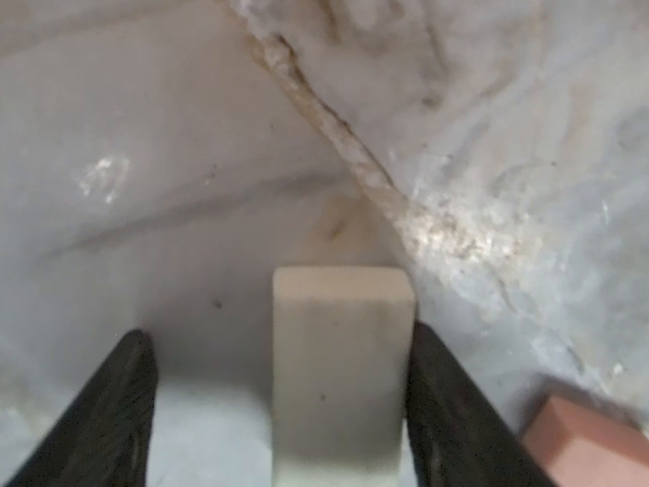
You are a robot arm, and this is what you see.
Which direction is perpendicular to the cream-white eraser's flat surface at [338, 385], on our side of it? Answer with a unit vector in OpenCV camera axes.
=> x=0.08, y=0.44, z=-0.89
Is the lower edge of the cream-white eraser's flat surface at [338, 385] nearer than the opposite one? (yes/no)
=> No
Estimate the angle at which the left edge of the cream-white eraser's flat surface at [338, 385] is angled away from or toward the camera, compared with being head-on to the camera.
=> 7 deg toward
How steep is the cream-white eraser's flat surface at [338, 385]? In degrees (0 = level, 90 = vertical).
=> 7 deg
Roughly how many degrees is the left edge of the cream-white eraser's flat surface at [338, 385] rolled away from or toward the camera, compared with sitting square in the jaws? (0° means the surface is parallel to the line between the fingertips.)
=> 0 deg
